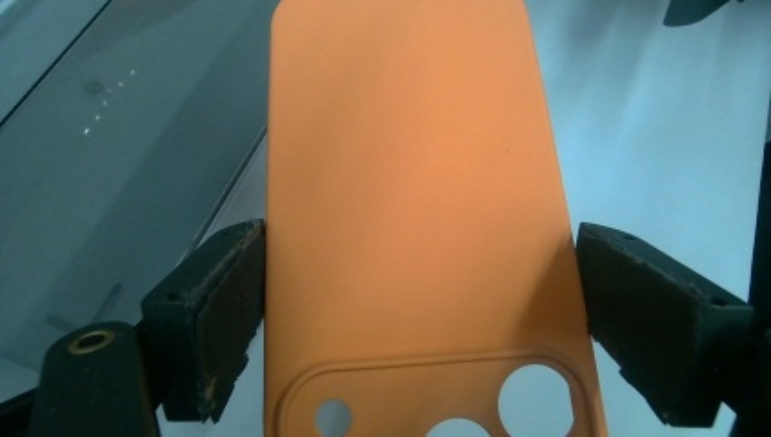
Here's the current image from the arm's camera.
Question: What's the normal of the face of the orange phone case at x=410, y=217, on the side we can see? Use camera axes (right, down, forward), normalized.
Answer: x=0.00, y=-0.29, z=-0.96

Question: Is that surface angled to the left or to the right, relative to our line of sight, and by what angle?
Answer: right by 3°

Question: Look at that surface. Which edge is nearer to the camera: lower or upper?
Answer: lower

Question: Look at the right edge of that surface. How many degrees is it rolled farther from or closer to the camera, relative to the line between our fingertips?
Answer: 0°

